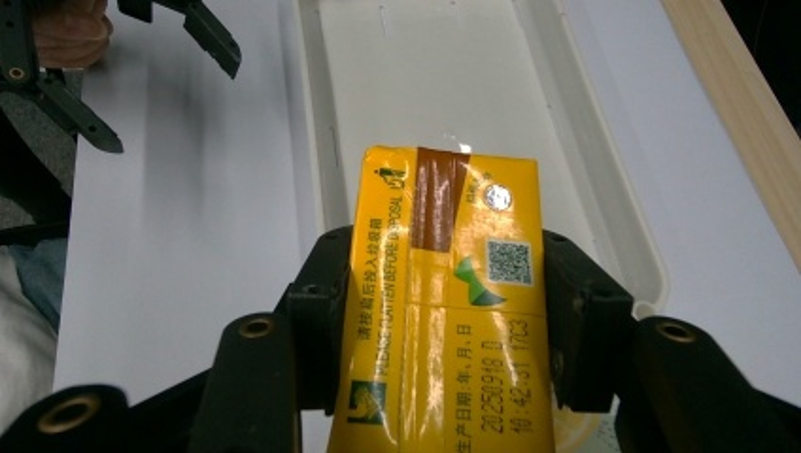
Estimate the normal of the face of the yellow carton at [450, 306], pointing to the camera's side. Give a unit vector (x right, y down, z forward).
(0.01, -0.38, -0.92)
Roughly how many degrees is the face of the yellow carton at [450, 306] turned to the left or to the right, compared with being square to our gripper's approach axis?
0 degrees.
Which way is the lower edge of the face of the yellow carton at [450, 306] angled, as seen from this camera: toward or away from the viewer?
Toward.
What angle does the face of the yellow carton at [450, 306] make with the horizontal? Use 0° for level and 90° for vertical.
5 degrees.
